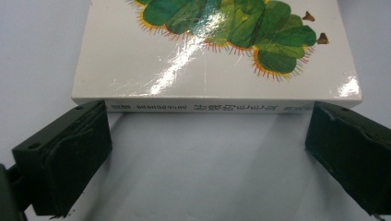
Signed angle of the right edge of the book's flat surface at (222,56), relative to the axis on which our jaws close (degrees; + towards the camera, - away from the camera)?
-1
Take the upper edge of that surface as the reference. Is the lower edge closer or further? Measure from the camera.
closer
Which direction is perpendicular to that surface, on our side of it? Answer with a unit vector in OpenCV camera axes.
x=0.02, y=-0.37, z=-0.93
